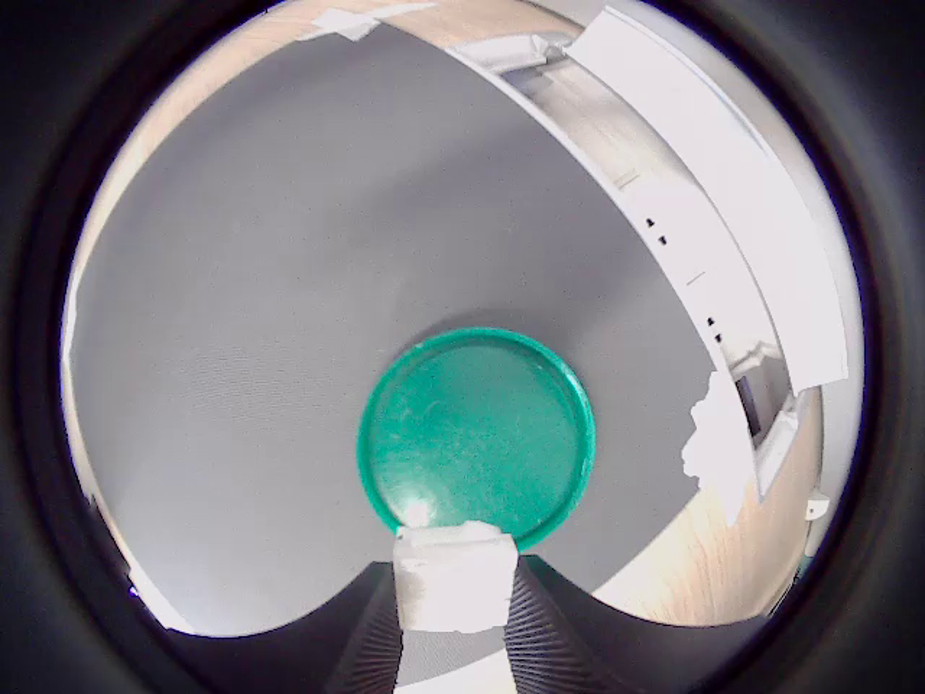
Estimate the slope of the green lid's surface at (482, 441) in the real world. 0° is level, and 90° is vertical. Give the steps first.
Normal (right, down, forward): [0.10, -0.09, -0.99]
Up: [0.12, -0.09, -0.99]
Result: 1°.
